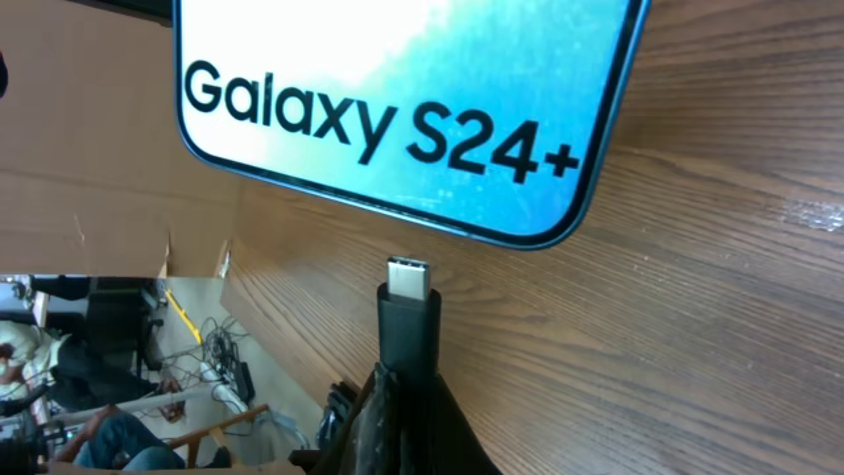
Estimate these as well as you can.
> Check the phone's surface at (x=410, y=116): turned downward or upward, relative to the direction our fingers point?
up
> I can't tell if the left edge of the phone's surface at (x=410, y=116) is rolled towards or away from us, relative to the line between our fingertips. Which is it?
away
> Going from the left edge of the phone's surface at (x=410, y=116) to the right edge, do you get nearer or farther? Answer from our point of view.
nearer
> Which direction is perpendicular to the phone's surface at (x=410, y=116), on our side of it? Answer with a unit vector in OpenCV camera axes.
(-0.34, 0.26, -0.91)
